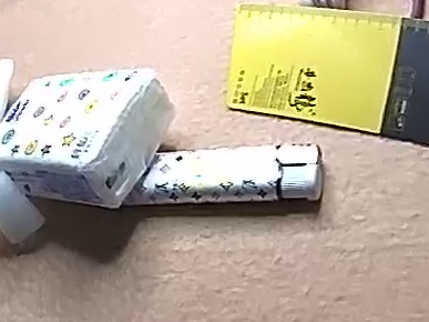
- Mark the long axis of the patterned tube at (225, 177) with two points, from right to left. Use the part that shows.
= (324, 174) and (125, 183)
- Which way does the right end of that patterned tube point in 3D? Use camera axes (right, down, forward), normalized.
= x=0.94, y=-0.06, z=-0.34
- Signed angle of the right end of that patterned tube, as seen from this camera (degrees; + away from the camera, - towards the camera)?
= -19
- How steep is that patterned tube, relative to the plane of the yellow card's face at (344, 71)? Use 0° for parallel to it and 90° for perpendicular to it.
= 7 degrees
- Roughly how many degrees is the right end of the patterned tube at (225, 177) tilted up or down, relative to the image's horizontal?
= 3 degrees up
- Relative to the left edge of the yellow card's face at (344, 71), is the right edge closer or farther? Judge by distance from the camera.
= closer
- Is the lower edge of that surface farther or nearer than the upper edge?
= nearer
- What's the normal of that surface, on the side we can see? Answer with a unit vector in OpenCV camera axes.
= x=-0.45, y=-0.21, z=-0.87
